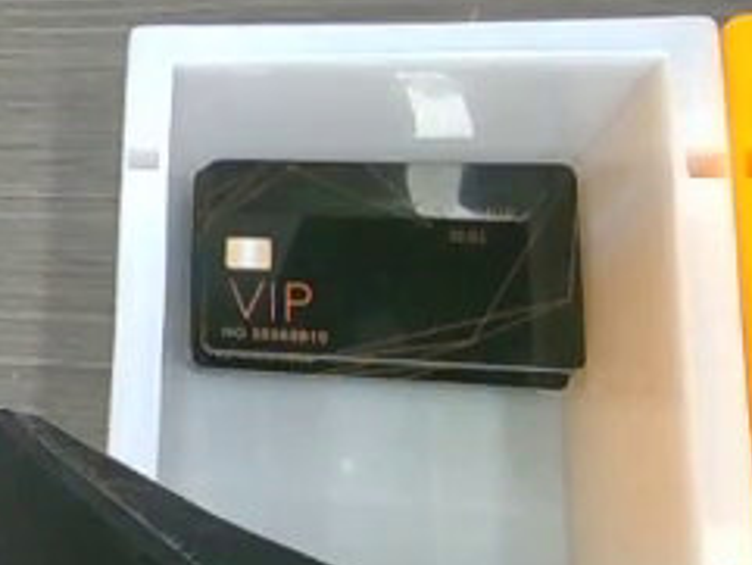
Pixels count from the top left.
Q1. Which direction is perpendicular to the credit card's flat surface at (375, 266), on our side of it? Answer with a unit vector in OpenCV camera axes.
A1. (0.20, -0.26, -0.94)

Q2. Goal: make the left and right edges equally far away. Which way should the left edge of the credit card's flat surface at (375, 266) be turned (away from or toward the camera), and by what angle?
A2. turn it 12 deg away from the camera

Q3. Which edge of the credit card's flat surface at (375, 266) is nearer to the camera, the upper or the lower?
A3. lower

